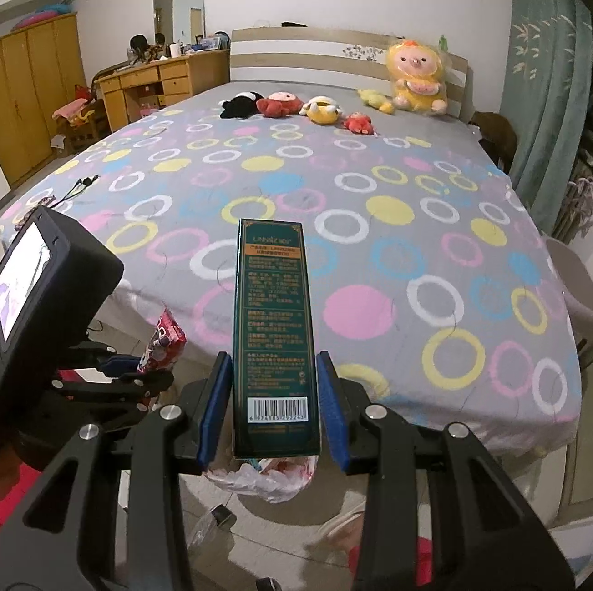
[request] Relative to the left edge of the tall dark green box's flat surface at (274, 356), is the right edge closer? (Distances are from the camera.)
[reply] no
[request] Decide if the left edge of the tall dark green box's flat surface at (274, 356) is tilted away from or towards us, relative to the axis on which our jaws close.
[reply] towards us
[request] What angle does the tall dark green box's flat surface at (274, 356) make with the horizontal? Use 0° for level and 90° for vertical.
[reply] 13°
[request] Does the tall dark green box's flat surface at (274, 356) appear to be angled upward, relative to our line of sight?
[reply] yes
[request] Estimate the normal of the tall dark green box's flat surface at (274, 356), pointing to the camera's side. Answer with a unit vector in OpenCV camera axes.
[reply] (0.24, -0.49, -0.84)
